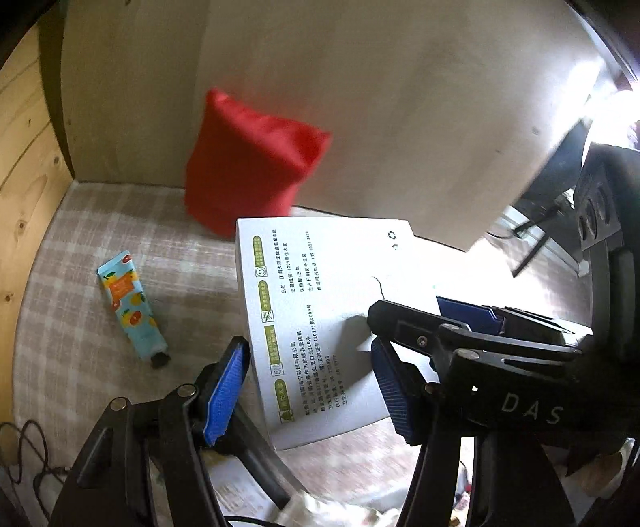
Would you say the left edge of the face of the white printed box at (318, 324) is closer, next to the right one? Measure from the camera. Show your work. Normal (right, down, forward): (0.35, -0.31, -0.88)
Result: Yep.
